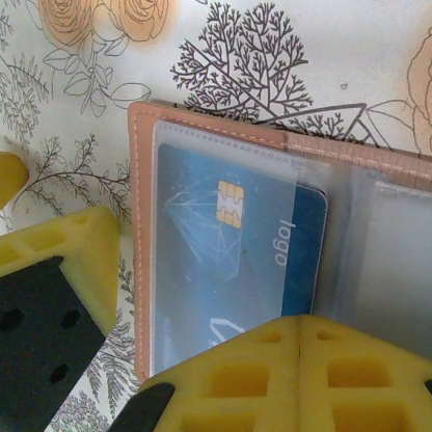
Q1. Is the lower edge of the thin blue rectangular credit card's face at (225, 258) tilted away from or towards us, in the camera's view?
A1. away

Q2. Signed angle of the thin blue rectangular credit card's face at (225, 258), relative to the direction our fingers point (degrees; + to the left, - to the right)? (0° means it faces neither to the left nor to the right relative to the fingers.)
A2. 35

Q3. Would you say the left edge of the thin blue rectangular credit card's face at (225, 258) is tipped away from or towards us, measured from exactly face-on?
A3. away

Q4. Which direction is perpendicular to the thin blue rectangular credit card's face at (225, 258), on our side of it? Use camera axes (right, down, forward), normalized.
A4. x=-0.70, y=0.24, z=-0.67

